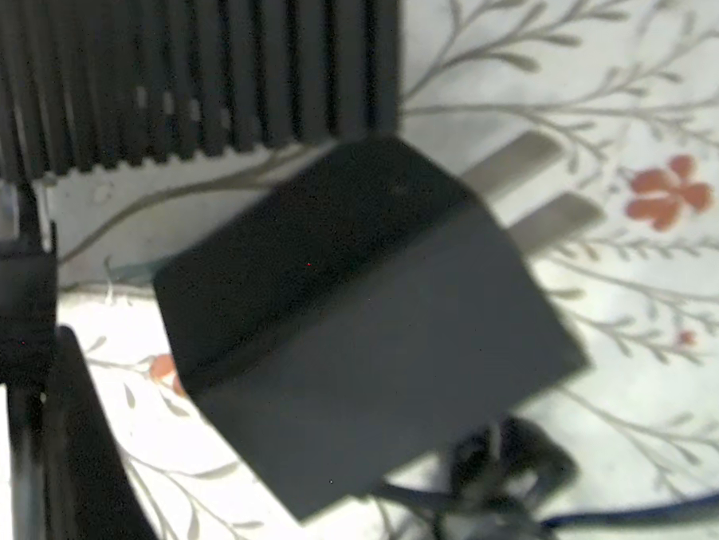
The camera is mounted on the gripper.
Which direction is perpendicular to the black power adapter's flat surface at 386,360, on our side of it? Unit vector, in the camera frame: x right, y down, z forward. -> x=0.44, y=0.57, z=-0.70
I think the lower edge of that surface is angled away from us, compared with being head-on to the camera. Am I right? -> yes
